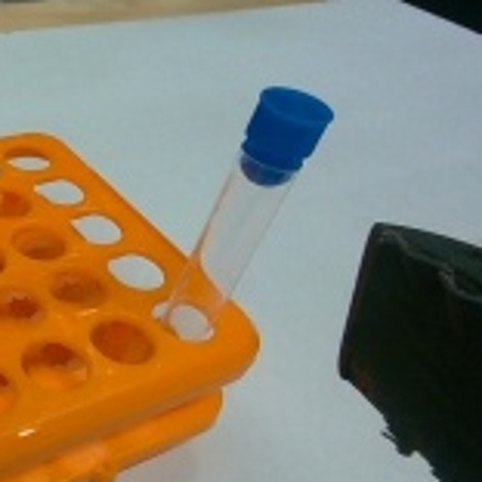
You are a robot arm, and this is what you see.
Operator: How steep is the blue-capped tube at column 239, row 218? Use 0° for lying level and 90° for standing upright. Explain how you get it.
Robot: Ends: lower column 179, row 336; upper column 303, row 93
Axis, upper to lower (right, down, forward): x=-0.37, y=0.74, z=0.56
Up: x=0.33, y=-0.76, z=-0.55
Result: 88 deg
